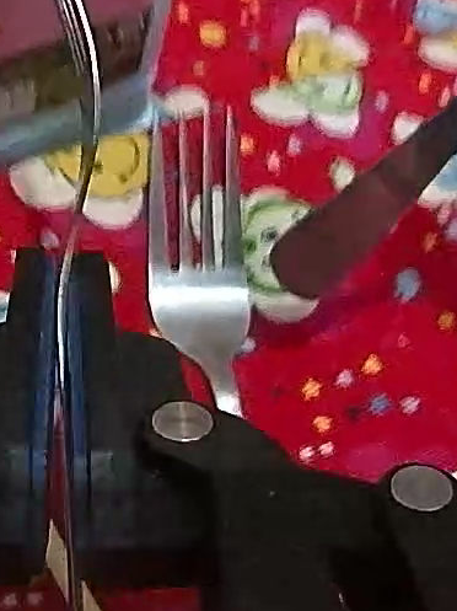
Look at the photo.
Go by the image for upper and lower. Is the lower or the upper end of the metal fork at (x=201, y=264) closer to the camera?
lower

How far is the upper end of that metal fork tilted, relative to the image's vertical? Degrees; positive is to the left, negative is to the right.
3

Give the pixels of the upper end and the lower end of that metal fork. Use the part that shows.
(x=191, y=111) and (x=208, y=416)

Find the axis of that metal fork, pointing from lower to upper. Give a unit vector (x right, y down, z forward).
(-0.07, -0.96, 0.28)

